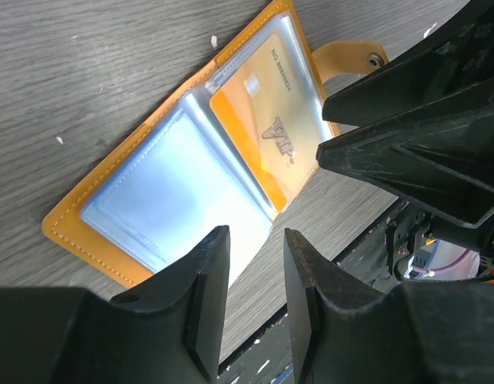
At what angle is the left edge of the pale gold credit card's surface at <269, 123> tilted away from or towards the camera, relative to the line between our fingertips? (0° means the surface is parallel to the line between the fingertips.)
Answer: 46° towards the camera
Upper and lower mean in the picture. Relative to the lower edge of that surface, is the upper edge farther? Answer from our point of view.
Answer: no
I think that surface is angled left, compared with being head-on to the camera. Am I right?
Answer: no
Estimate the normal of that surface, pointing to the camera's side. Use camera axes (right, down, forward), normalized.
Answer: (0.69, 0.23, -0.68)
